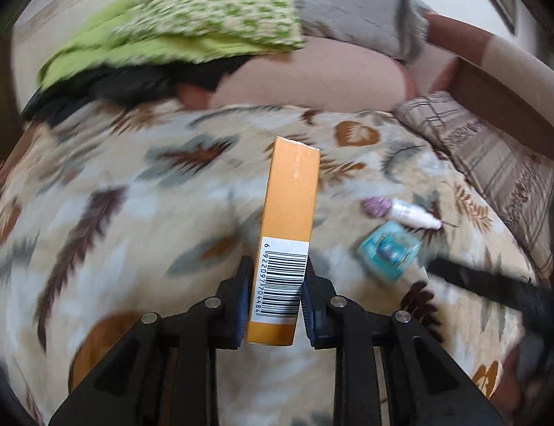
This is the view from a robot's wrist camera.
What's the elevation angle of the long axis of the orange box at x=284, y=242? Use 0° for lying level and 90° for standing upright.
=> 40°
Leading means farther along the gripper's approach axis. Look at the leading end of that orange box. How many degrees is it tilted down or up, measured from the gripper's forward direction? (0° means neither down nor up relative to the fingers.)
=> Up by 70°
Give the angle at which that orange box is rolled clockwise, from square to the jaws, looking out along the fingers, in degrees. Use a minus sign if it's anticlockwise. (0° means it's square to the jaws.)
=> 7
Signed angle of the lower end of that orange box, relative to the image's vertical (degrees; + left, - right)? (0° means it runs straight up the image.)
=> 7
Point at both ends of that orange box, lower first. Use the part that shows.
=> x=270, y=345 and x=297, y=139
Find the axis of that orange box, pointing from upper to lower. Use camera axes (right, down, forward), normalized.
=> x=-0.13, y=0.99, z=-0.05
